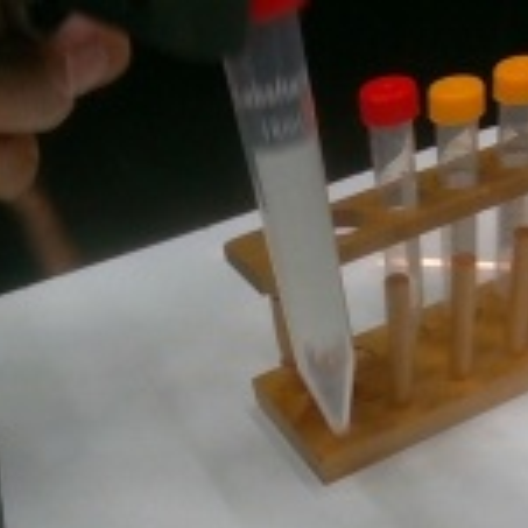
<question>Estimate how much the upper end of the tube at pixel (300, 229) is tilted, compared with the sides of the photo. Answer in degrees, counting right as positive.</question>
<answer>-12</answer>
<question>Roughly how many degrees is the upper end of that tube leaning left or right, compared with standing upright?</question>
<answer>4 degrees left.</answer>
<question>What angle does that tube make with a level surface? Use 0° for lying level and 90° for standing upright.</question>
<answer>84 degrees.</answer>
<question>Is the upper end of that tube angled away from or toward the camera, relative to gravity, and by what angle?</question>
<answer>5 degrees away from the camera.</answer>
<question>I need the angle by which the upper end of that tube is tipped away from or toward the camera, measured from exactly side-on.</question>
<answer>22 degrees toward the camera.</answer>
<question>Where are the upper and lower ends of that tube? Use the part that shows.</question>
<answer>(253, 1) and (342, 432)</answer>
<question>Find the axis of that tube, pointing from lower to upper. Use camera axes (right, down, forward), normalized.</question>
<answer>x=-0.22, y=-0.90, z=-0.38</answer>
